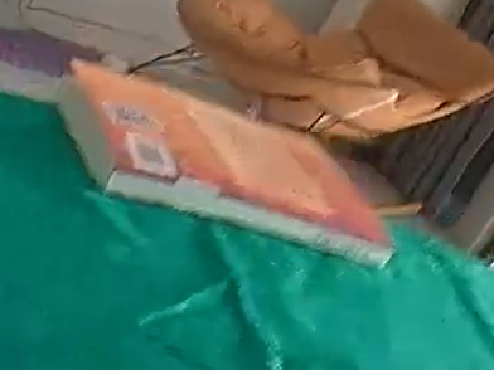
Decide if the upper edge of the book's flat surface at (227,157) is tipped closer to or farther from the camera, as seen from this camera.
Farther from the camera

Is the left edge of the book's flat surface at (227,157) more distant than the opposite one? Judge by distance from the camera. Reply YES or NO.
NO

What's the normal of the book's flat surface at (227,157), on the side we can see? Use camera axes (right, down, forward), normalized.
(0.47, -0.80, -0.38)

